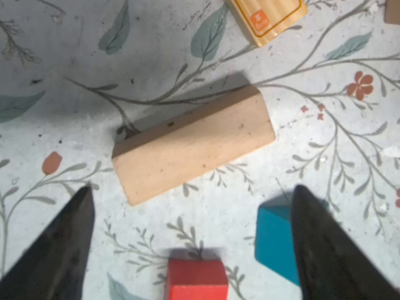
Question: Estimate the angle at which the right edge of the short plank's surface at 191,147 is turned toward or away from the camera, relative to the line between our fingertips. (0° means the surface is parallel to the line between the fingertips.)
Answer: away from the camera by 7 degrees

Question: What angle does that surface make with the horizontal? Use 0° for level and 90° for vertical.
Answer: 1 degree

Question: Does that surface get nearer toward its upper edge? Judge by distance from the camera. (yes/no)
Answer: yes

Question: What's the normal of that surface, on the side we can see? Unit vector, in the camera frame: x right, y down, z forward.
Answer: (0.16, 0.43, -0.89)

